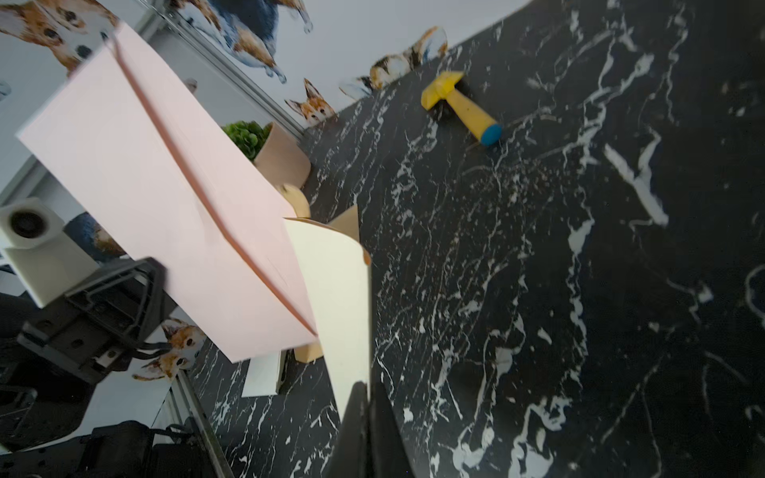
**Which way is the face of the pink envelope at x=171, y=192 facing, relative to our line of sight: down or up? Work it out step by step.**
Normal (right, down, forward): (-0.11, 0.45, -0.88)
Result: down

